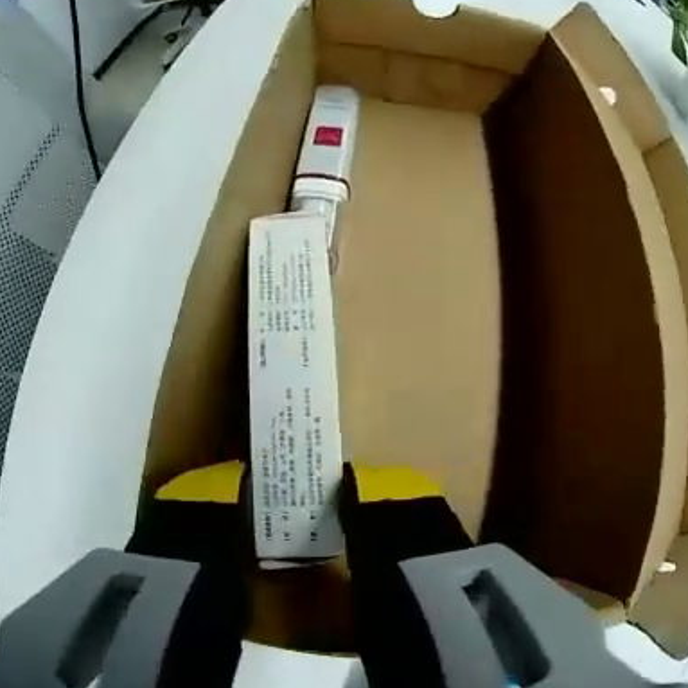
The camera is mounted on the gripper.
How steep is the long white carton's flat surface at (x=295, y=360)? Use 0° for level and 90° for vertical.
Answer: 3 degrees
